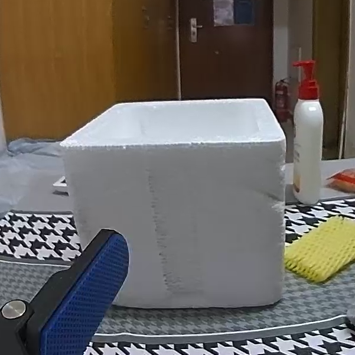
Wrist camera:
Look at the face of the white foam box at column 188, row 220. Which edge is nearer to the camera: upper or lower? the upper edge
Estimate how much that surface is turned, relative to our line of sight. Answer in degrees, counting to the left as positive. 5
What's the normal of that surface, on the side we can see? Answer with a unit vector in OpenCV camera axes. x=-0.11, y=0.38, z=-0.92
